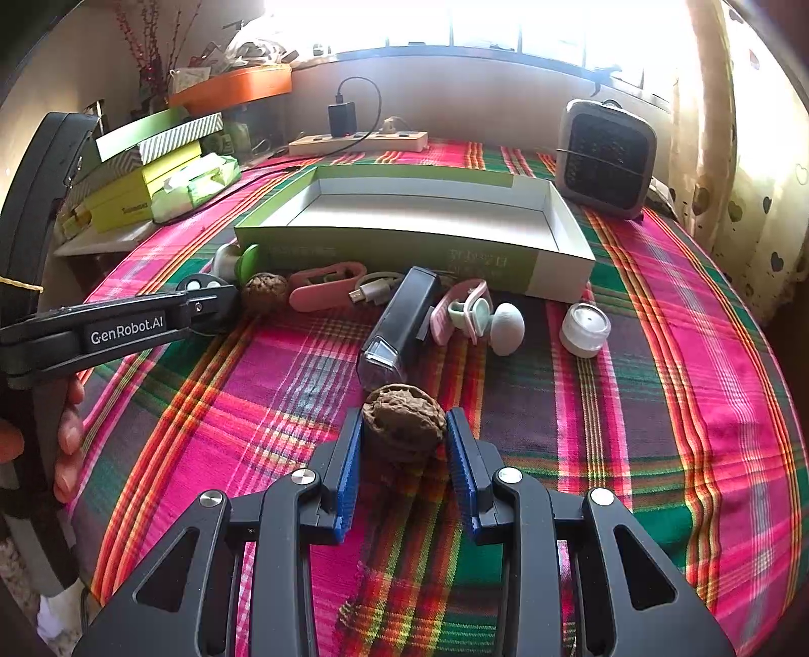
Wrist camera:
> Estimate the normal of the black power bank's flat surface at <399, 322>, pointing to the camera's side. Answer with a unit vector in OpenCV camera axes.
[0.20, -0.62, -0.76]
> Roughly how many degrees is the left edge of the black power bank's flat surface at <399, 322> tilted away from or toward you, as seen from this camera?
toward by 14 deg
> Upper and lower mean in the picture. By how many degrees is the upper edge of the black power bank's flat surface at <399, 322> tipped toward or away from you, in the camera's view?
away by 40 deg
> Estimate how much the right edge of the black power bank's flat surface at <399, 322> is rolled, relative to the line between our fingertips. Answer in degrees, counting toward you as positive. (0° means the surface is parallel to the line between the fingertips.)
-11
